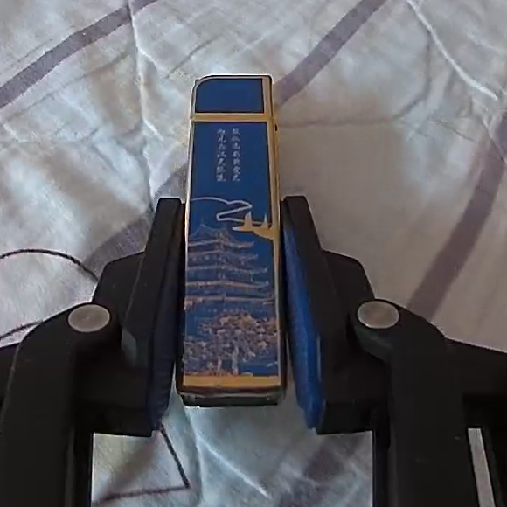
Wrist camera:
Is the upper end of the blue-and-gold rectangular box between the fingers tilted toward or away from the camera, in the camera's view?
away

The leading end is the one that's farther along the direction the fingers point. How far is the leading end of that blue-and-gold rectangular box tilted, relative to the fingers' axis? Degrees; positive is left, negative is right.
0

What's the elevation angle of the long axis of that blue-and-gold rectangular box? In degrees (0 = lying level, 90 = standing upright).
0 degrees

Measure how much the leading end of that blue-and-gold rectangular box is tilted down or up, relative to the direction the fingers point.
up by 30 degrees

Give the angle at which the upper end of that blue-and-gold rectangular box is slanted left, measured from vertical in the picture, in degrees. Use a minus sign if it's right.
1

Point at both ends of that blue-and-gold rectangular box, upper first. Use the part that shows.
(228, 76) and (232, 404)

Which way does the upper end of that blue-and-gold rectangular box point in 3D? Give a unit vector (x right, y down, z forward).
(-0.03, -0.90, 0.43)

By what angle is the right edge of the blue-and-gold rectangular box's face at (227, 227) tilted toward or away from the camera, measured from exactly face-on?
toward by 3 degrees

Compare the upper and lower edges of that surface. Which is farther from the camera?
upper

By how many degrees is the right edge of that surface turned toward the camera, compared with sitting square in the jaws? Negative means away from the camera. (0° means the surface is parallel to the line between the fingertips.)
3

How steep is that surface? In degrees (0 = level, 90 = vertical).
8 degrees

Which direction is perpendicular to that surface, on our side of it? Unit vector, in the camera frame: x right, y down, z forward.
(0.00, -0.43, -0.90)

